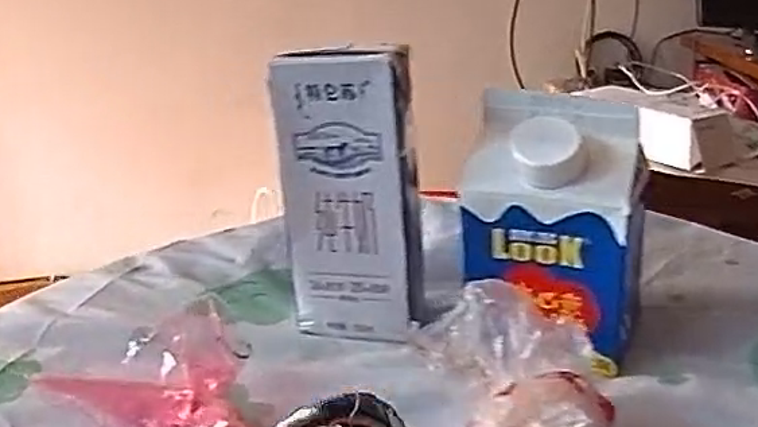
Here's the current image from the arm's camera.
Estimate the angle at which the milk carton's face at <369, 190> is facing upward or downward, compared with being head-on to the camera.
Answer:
down by 20°
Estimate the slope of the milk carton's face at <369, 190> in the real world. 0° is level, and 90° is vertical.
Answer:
89°
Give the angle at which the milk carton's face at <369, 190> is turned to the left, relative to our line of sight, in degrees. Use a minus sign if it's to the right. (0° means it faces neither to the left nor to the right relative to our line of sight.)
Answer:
15
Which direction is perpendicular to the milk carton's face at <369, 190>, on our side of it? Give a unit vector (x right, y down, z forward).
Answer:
x=-0.24, y=0.35, z=-0.90
